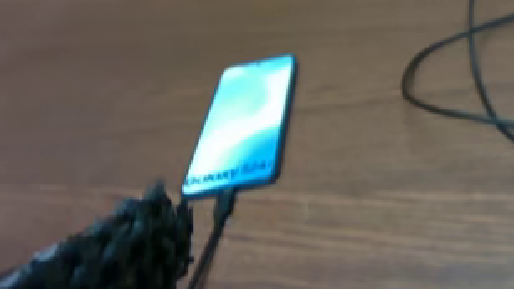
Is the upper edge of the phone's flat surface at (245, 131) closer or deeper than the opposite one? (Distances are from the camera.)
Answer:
deeper
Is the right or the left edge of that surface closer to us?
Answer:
right
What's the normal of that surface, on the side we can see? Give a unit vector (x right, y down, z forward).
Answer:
(-0.39, -0.68, -0.62)
